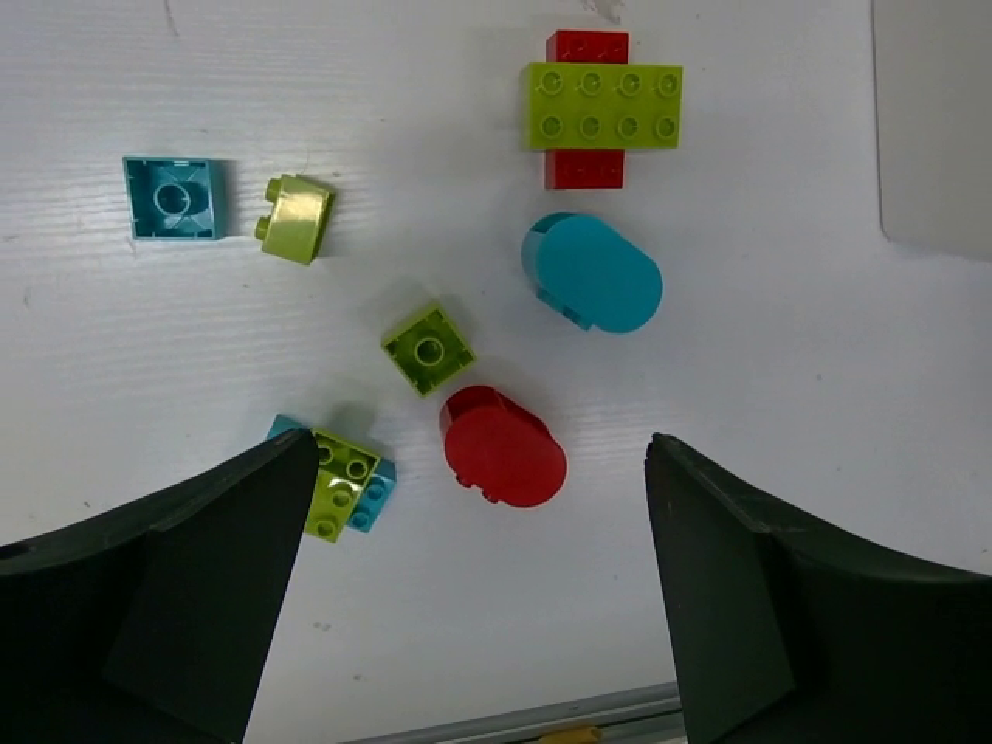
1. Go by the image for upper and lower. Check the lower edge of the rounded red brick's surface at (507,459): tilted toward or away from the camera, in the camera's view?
Away
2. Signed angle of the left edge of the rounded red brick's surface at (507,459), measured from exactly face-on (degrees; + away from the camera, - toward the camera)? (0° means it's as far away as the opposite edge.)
-11
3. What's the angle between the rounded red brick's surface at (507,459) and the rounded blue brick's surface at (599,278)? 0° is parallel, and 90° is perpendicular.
1°
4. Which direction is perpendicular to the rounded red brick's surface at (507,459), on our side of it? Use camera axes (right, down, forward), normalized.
[0.16, 0.29, -0.94]
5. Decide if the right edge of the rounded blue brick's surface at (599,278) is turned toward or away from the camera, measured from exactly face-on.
Away
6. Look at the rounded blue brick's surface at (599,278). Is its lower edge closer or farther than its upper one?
Farther
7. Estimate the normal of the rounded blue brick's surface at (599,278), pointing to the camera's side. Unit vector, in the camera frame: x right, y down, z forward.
[0.17, 0.29, -0.94]
